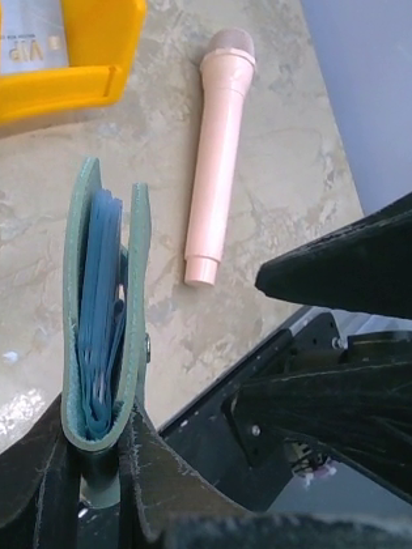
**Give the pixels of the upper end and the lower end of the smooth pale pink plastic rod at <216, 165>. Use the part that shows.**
<234, 29> and <200, 285>

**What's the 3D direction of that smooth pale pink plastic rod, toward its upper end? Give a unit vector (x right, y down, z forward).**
[0.12, -0.96, 0.26]

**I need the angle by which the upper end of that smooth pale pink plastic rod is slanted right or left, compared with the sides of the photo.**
right by 8 degrees

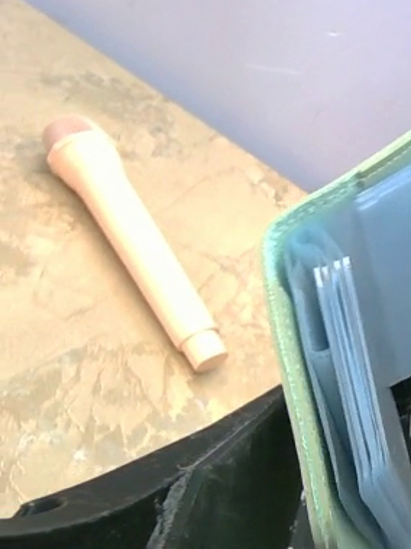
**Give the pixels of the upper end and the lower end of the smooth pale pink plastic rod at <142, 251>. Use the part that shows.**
<59, 118> and <214, 366>

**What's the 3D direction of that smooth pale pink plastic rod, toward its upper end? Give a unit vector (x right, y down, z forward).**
[-0.45, -0.77, 0.46]

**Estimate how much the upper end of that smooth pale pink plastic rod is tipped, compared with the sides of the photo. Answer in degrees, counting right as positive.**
-32

